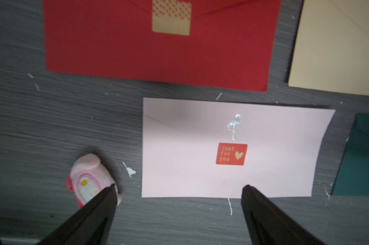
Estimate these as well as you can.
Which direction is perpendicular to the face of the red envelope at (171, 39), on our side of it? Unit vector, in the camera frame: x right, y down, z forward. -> (0.15, 0.20, -0.97)
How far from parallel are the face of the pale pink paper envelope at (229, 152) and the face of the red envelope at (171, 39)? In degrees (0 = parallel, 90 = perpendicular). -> 1°
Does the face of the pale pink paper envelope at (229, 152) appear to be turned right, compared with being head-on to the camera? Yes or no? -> Yes
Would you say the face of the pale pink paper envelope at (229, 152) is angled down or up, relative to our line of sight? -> Down
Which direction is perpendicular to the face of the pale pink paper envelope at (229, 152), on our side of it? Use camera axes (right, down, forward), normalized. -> (0.14, 0.22, -0.97)
